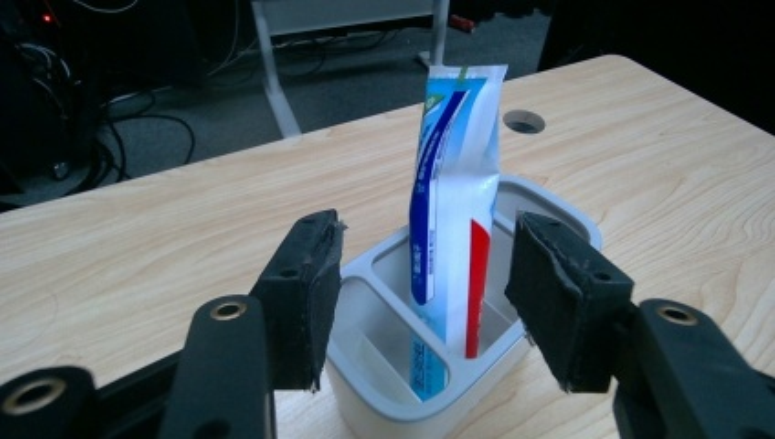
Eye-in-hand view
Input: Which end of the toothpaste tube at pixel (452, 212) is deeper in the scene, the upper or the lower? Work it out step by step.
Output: Ends: upper (461, 66); lower (443, 355)
Axis, lower to upper (right, down, forward): x=0.01, y=-0.95, z=-0.31
Result: Lower.
